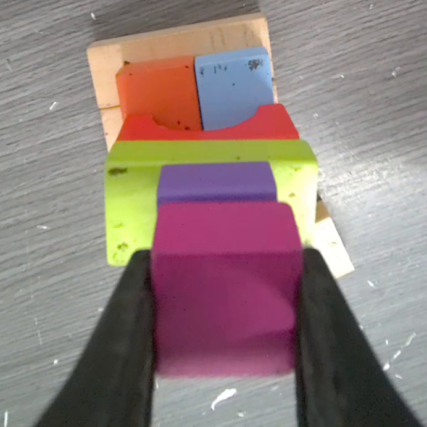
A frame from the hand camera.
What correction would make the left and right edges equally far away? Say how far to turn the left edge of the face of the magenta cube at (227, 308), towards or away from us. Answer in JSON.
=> {"turn": "away", "degrees": 2}
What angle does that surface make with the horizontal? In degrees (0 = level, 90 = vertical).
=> 2 degrees
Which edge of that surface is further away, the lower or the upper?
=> the lower edge
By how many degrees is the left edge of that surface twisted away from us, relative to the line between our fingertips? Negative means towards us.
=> 0
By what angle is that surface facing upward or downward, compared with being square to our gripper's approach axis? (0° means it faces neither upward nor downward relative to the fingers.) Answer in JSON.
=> {"direction": "up", "degrees": 17}
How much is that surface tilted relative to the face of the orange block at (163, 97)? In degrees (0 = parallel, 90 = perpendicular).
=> 3 degrees
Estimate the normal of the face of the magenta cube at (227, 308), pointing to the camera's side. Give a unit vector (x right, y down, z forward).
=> (0.00, 0.52, -0.86)
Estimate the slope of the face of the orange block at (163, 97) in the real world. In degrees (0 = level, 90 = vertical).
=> 2 degrees
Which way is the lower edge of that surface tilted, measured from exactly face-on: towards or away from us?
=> away
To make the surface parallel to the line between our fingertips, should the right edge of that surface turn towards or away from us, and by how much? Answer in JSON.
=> {"turn": "towards", "degrees": 2}
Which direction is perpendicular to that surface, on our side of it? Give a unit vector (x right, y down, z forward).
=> (0.04, 0.49, -0.87)
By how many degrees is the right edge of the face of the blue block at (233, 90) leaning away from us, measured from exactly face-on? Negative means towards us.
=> 5
